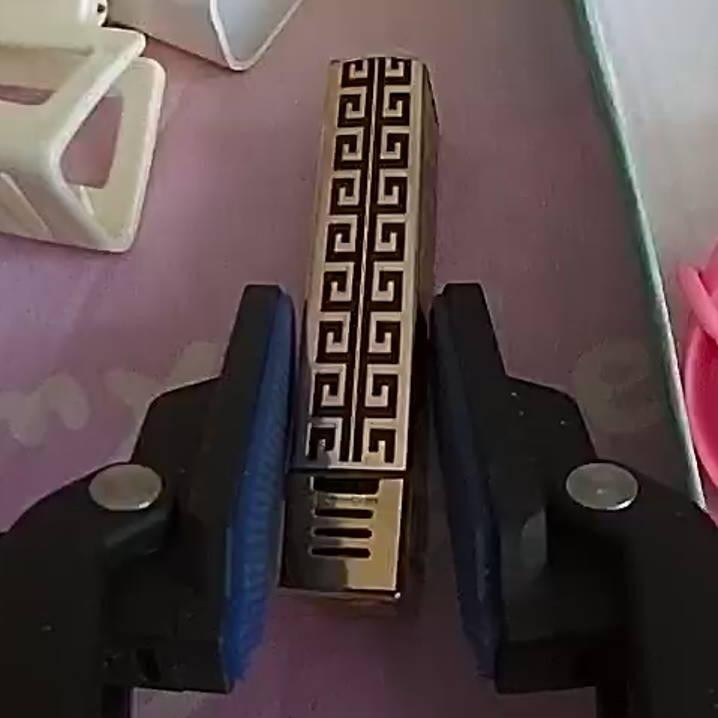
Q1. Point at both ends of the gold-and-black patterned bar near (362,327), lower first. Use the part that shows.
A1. (338,597) and (383,55)

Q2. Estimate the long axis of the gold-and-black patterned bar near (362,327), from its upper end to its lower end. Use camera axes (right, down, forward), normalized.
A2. (-0.08, 0.93, -0.36)

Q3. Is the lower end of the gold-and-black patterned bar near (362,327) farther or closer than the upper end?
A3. closer

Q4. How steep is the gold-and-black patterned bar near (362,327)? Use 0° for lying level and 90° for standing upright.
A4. 1°

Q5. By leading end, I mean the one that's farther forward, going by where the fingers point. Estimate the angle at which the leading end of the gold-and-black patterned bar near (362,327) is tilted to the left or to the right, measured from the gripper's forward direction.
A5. right by 6°

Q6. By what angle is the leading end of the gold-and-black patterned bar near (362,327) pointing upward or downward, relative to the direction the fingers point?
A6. up by 36°

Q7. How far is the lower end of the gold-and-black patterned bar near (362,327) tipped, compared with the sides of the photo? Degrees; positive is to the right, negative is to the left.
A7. -5

